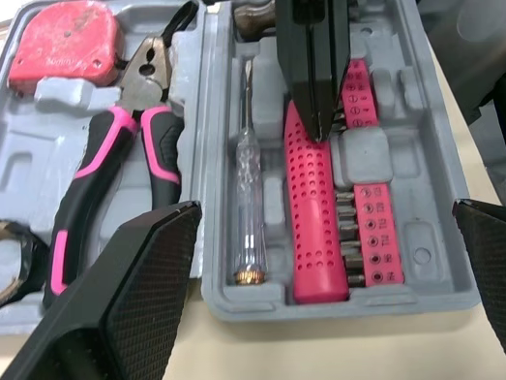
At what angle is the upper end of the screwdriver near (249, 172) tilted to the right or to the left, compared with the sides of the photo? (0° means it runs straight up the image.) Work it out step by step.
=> Ends: upper (245, 59); lower (253, 284)
Result: Left by 2 degrees
